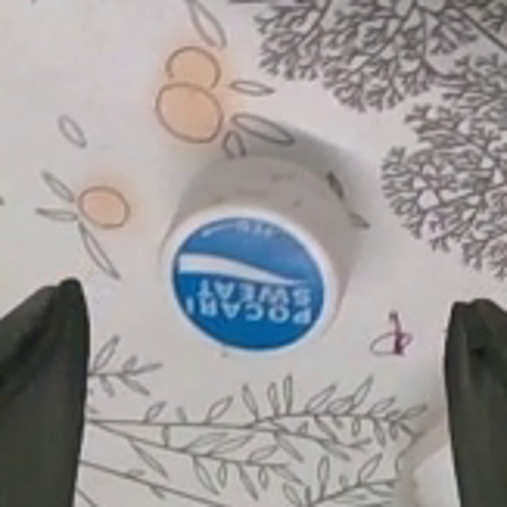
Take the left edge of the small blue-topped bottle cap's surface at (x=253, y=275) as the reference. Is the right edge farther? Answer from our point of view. No.
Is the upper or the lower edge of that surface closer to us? Upper.
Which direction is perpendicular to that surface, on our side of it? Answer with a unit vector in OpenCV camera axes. x=-0.20, y=0.50, z=-0.85
